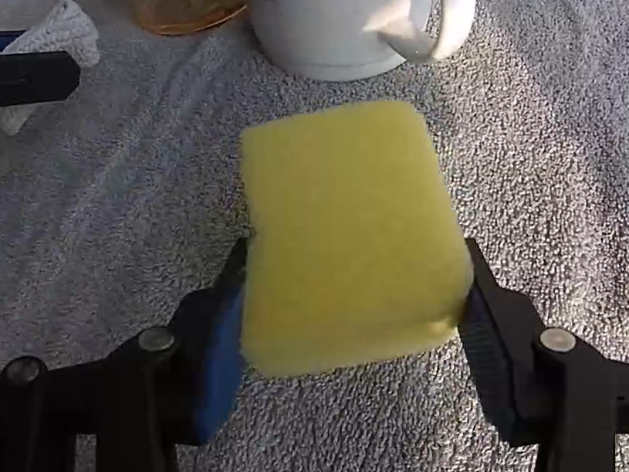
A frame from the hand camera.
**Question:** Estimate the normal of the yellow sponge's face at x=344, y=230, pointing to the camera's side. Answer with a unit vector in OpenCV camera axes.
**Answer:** (-0.12, -0.48, -0.87)

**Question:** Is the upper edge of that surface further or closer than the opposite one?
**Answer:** Further.

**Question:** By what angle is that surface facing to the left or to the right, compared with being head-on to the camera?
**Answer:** 4° to the left.

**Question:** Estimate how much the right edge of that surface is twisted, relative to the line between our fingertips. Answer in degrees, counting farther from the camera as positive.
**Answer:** -3

